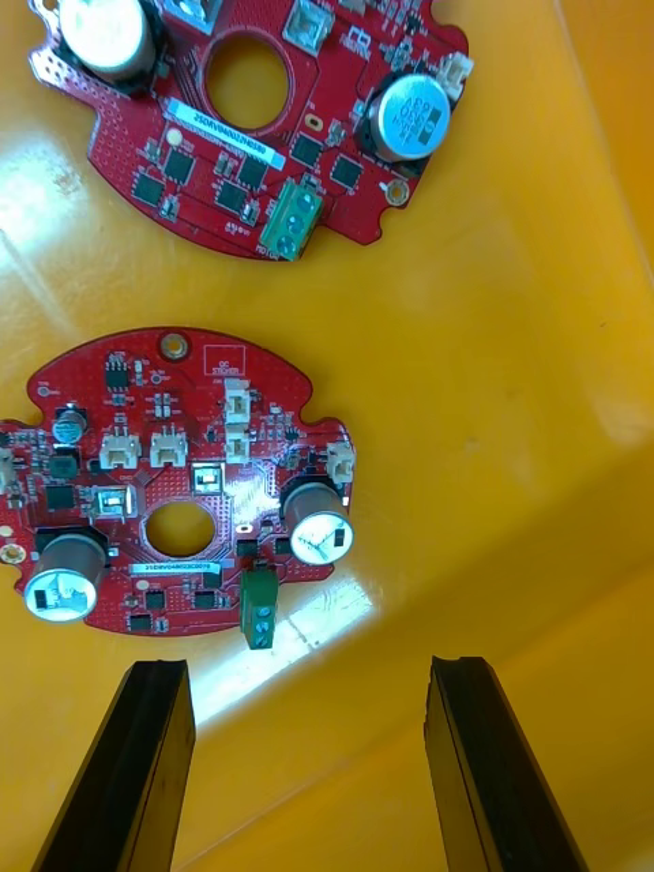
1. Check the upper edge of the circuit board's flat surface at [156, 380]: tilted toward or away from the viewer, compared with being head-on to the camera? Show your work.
Normal (right, down, forward): [0.20, 0.40, -0.89]
Result: toward the viewer
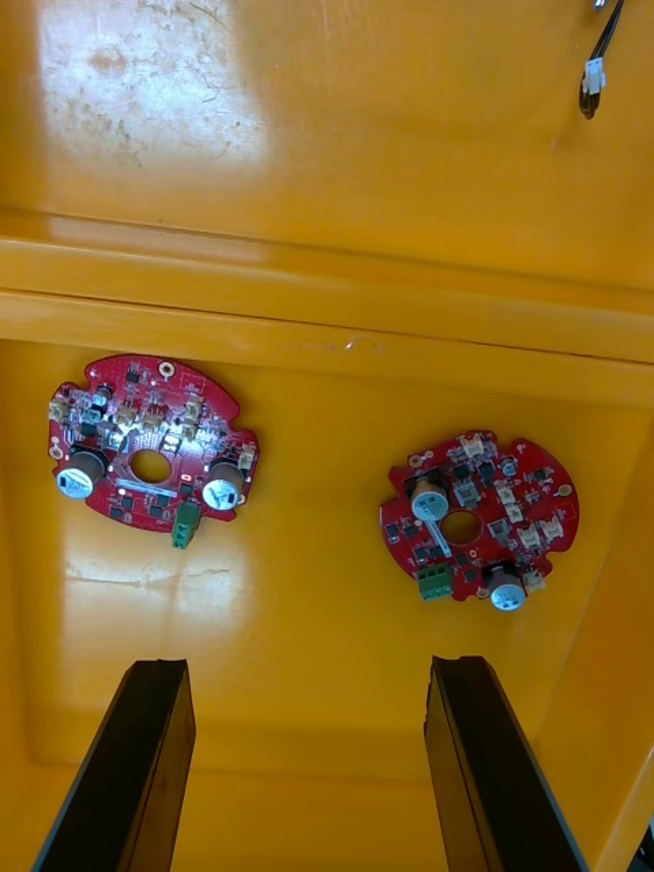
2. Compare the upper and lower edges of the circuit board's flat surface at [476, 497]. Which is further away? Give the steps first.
Normal (right, down, forward): [-0.10, 0.43, -0.90]
Result: the lower edge
